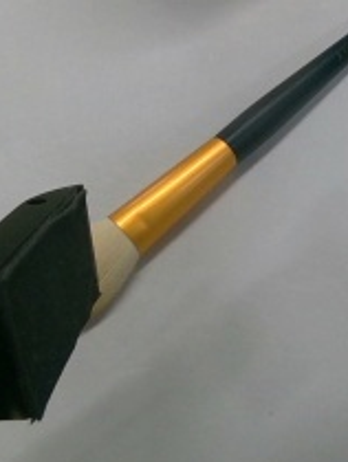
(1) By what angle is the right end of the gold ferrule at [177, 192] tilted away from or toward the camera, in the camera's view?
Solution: 18° away from the camera
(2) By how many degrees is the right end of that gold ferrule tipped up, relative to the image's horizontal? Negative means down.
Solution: 40
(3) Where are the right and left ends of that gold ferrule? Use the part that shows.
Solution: [229, 148] and [125, 235]
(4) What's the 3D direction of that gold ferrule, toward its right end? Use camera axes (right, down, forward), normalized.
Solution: [0.73, -0.64, 0.26]
